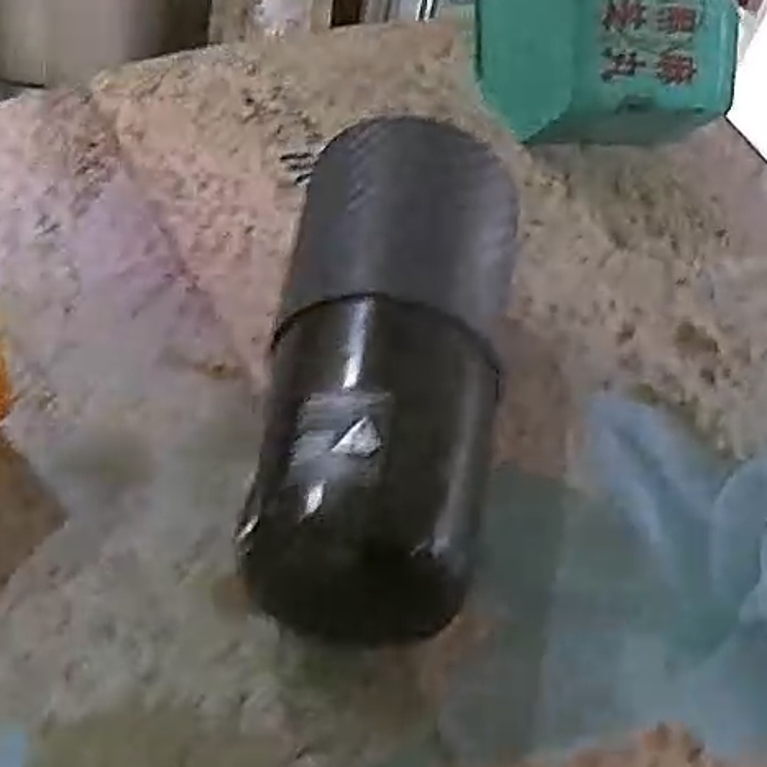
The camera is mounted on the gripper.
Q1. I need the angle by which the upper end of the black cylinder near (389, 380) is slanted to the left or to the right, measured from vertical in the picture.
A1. To the right by 8°.

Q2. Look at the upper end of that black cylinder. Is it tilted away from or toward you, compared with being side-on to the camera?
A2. Away from me.

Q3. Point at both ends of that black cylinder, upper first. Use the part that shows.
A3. (425, 115) and (353, 648)

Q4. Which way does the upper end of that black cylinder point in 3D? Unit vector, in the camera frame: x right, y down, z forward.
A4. [0.11, -0.83, 0.55]

